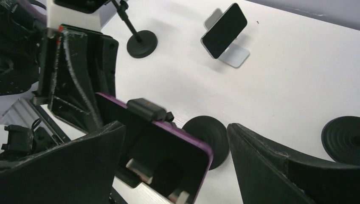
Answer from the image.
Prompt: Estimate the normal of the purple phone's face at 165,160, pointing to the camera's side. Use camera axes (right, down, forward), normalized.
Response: [-0.38, 0.11, -0.92]

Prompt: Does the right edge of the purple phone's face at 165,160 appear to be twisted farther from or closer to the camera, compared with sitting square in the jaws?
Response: closer to the camera

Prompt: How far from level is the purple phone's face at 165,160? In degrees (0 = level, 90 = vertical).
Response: 30 degrees

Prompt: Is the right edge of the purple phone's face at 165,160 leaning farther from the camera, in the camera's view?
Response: no

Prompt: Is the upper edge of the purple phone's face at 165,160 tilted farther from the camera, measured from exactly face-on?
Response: no

